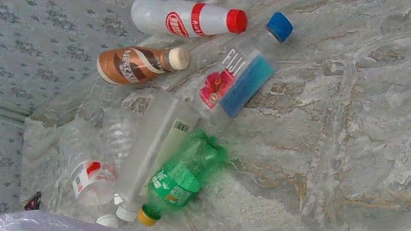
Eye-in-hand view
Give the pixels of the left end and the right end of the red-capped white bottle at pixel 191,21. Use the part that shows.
132,21 and 246,22

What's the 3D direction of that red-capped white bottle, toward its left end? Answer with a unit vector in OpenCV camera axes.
(-0.83, -0.10, 0.55)

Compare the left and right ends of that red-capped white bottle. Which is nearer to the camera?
Right

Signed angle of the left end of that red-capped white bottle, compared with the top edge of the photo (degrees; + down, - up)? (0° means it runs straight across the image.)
-1

